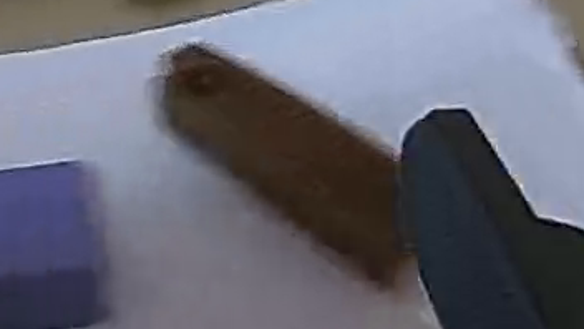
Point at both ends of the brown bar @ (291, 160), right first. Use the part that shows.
(416, 260) and (166, 57)
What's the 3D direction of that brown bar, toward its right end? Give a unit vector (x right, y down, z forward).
(0.63, 0.52, -0.58)
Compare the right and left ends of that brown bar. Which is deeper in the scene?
The left end.
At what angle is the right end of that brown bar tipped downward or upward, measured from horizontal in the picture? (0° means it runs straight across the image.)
39° downward.
